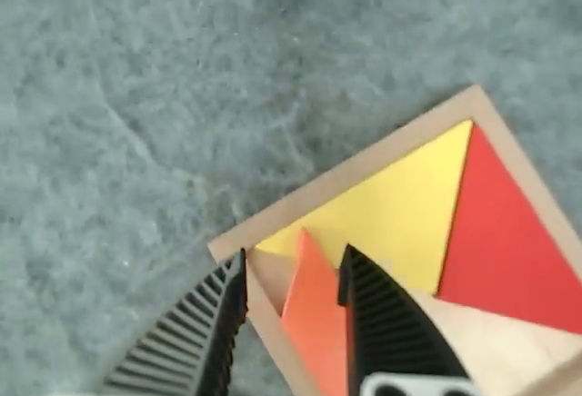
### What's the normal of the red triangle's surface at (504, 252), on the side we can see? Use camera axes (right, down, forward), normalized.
x=0.05, y=-0.08, z=-1.00

